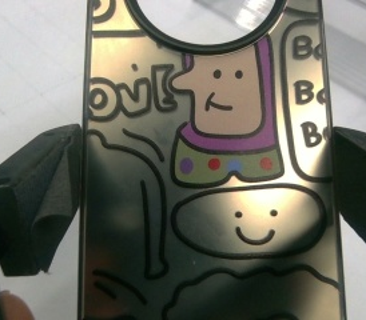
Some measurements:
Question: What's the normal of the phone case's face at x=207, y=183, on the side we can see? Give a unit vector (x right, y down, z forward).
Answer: [0.01, -0.14, -0.99]

